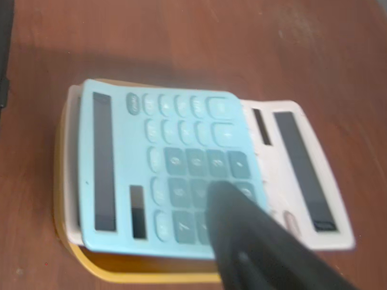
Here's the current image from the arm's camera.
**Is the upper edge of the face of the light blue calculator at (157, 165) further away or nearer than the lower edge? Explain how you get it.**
Normal (right, down, forward): (0.42, -0.23, -0.88)
Result: Further away.

